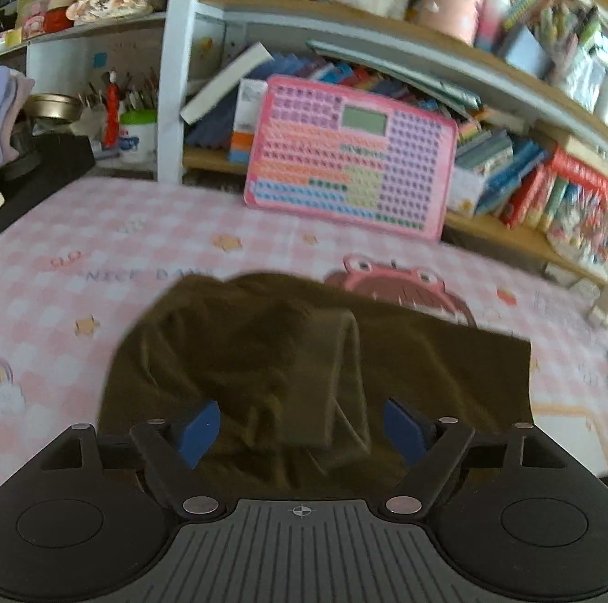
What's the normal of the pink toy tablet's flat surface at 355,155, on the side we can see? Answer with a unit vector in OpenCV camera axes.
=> (0.06, 0.24, -0.97)
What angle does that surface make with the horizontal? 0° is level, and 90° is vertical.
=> 64°.
